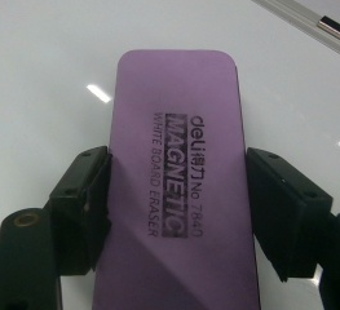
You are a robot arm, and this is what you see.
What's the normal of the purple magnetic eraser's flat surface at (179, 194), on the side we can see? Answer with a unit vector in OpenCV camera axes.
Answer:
[0.04, -0.35, -0.94]
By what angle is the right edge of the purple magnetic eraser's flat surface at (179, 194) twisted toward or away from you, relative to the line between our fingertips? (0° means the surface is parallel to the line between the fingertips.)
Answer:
2 deg toward.
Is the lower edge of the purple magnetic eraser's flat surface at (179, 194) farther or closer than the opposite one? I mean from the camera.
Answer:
Closer.
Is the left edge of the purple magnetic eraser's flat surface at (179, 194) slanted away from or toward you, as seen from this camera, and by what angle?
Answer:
4 deg toward.
